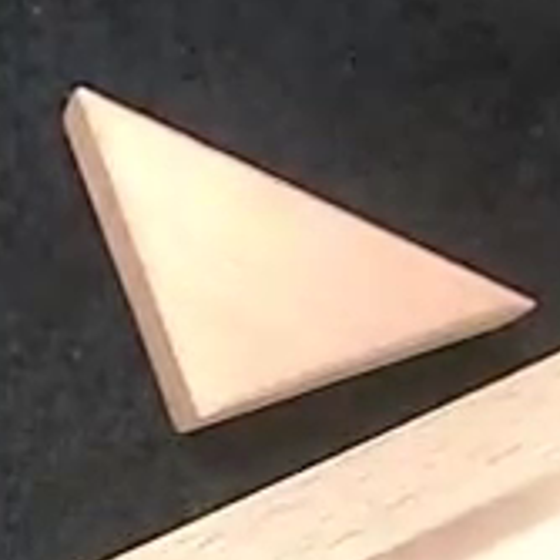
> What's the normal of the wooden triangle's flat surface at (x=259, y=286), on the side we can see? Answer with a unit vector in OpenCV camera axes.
x=0.33, y=-0.32, z=-0.89
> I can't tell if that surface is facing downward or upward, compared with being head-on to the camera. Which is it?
Up.
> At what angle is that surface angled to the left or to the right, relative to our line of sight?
20° right.
